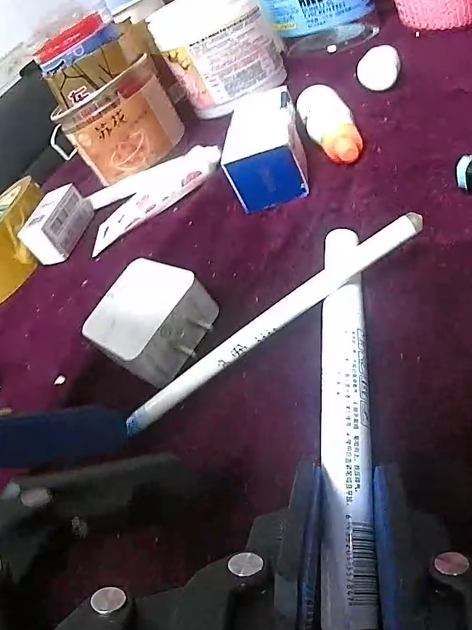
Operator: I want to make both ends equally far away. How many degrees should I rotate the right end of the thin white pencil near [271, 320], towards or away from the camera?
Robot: turn it 10° away from the camera
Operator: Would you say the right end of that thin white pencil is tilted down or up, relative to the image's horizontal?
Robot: up
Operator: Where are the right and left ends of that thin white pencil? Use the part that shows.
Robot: [422, 218] and [126, 430]
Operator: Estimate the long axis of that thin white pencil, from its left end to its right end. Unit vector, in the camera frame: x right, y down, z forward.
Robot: (0.79, -0.58, -0.20)
